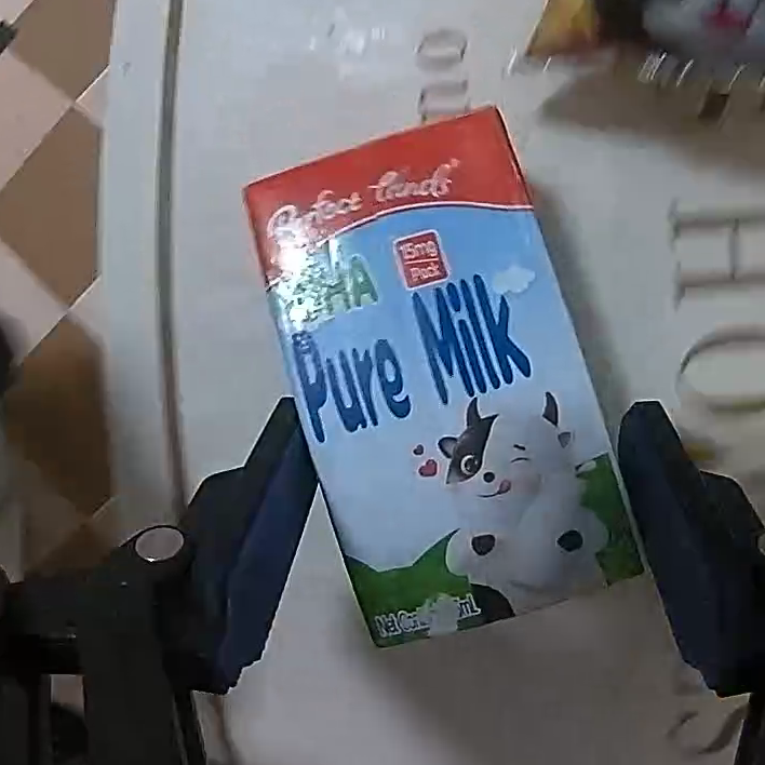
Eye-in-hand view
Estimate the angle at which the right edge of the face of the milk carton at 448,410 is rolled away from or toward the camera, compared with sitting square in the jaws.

Away by 1 degree

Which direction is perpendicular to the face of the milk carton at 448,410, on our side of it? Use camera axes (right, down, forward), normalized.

(-0.11, -0.03, -0.99)

